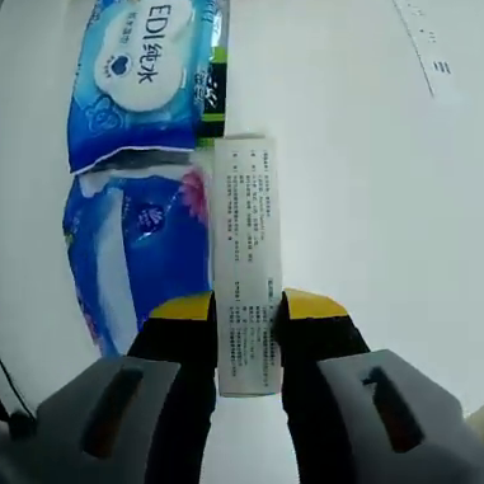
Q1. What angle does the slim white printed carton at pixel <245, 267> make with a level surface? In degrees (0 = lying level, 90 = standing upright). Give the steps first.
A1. Ends: upper <243, 135>; lower <247, 397>
Axis, lower to upper (right, down, forward): [-0.01, -1.00, 0.10]
Up: [0.02, 0.09, -1.00]
Result: 11 deg

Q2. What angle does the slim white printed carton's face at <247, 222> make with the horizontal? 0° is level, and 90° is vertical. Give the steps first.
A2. Normal (right, down, forward): [-0.08, -0.06, -1.00]
Up: [0.02, 0.09, -1.00]
Result: 10 deg

